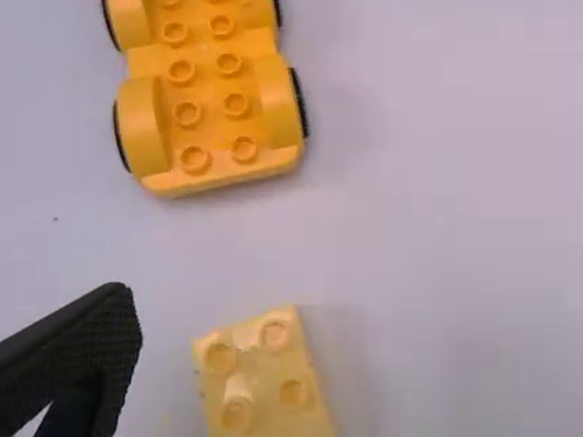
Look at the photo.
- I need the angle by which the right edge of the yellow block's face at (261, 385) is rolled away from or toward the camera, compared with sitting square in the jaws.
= 14 degrees away.
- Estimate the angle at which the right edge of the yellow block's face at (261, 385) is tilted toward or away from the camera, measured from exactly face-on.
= 1 degree away.
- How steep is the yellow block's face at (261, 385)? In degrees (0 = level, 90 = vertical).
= 5 degrees.
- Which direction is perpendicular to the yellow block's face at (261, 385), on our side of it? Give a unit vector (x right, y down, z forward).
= x=0.05, y=-0.26, z=-0.96
